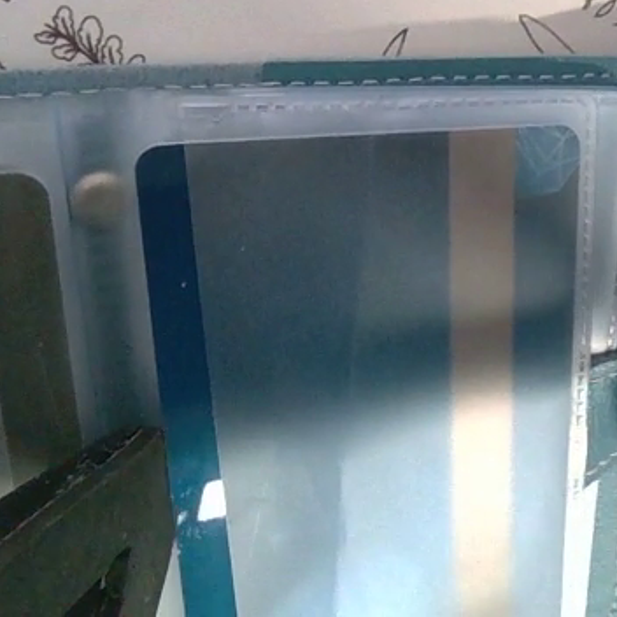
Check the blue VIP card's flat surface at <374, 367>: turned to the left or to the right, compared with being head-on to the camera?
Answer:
Right
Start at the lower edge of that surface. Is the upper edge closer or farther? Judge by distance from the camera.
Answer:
Closer
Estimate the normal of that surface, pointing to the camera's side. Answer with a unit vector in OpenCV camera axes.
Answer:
(0.15, 0.38, -0.91)
